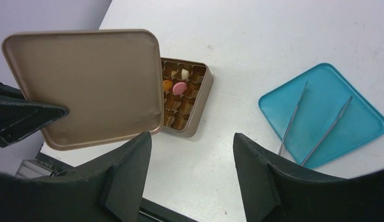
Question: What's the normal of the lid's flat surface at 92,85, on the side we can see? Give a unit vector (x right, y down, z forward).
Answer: [0.31, 0.49, -0.81]

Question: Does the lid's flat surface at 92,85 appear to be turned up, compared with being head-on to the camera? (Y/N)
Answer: N

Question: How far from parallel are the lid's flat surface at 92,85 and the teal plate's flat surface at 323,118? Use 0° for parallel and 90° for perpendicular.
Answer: 63°

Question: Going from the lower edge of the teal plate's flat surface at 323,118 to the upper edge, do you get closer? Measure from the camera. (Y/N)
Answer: N

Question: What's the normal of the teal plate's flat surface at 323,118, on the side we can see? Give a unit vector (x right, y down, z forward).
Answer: [-0.33, -0.33, -0.88]

